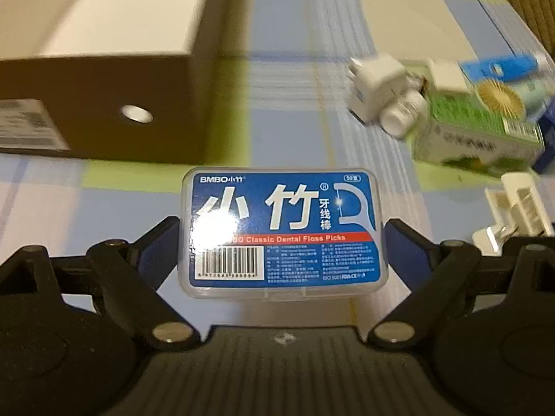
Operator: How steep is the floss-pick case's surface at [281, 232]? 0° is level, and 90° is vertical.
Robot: 11°
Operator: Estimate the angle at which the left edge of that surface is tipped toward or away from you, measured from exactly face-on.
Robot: toward by 4°
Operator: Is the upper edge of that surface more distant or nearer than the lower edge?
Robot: more distant
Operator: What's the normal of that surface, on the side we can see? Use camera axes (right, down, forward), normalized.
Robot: x=0.05, y=-0.29, z=-0.96
